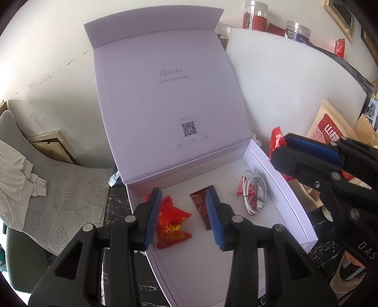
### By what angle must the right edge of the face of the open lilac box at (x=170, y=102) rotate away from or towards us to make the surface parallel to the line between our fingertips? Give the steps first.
Normal (right, down, forward): x=0.29, y=0.08, z=-0.95
Line between the fingertips: x=1.00, y=0.01, z=0.05
Result: Turn it towards us by 14 deg

